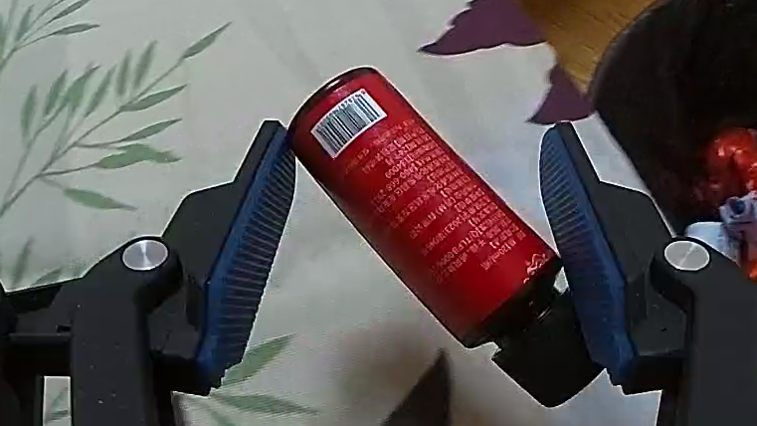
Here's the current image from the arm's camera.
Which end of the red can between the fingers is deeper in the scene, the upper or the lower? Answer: the upper end
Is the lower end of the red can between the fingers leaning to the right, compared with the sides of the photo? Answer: yes
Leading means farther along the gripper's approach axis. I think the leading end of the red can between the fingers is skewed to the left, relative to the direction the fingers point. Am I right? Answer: yes
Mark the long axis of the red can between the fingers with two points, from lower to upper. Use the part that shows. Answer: (525,330) and (323,86)
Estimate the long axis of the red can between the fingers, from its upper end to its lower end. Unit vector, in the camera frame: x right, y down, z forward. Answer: x=0.60, y=0.78, z=-0.19
